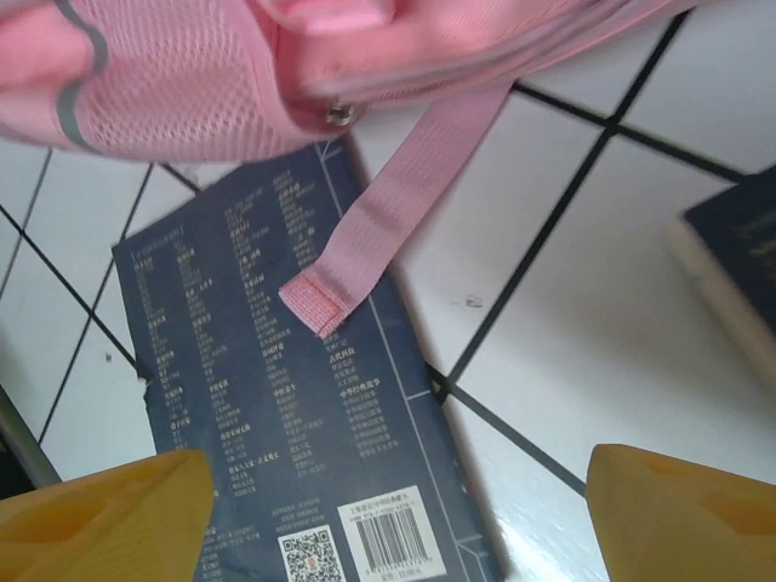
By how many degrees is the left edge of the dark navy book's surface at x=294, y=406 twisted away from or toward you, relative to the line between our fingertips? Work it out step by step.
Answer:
Normal (right, down, forward): [-0.39, -0.09, -0.91]
Line between the fingertips: [1.00, -0.02, -0.01]
Result: Away from me by 22 degrees
